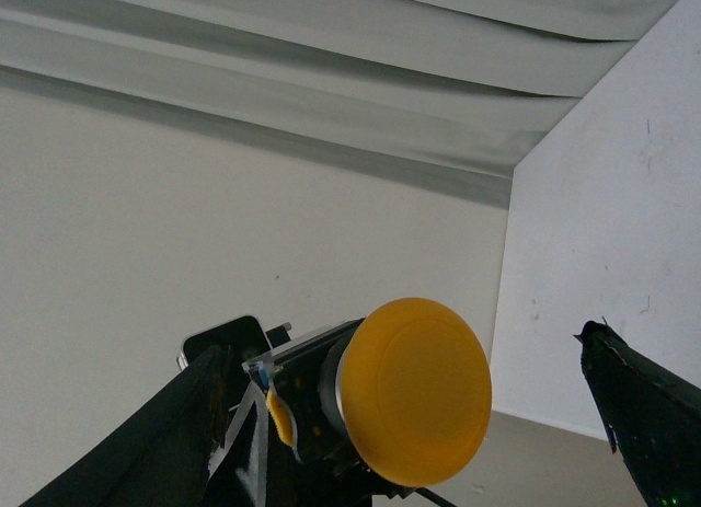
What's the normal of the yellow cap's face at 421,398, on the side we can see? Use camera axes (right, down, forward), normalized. [0.24, -0.29, -0.93]
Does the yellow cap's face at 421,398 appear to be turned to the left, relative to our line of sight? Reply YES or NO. NO
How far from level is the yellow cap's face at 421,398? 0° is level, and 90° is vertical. 82°.
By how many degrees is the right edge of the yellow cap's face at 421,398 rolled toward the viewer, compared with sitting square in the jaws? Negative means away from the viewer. -13
